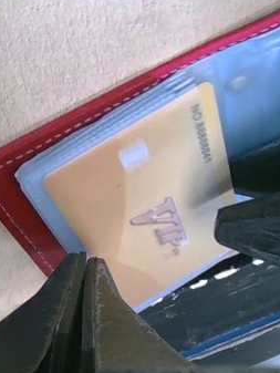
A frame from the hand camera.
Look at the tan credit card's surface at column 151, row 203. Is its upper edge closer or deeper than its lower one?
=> Closer.
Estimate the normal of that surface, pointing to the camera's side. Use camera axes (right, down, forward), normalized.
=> [0.37, 0.62, -0.70]
